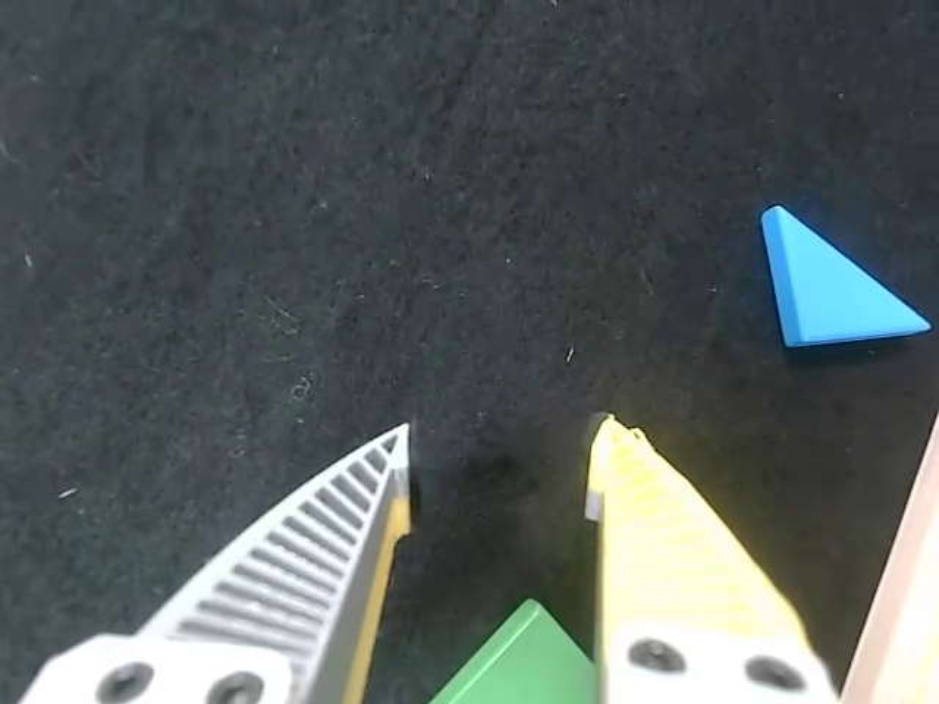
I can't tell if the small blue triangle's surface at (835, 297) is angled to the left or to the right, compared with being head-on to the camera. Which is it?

Right

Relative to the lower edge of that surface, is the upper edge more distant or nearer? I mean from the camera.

More distant

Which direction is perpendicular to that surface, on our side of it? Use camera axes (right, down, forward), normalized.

x=0.08, y=-0.11, z=-0.99

